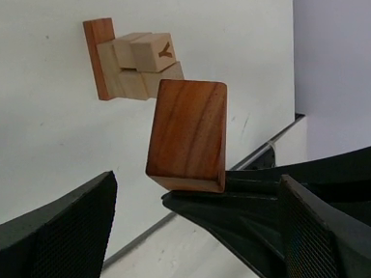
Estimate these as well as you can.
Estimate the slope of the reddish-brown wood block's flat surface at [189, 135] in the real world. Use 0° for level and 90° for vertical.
64 degrees.

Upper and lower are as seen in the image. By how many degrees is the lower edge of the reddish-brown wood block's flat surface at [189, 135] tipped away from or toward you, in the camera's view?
12 degrees toward.

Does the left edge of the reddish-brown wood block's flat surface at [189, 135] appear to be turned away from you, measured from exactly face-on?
Yes.

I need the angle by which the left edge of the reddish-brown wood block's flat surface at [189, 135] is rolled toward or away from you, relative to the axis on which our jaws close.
5 degrees away.

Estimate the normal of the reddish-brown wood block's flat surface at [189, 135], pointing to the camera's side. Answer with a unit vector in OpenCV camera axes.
x=-0.15, y=-0.19, z=-0.97

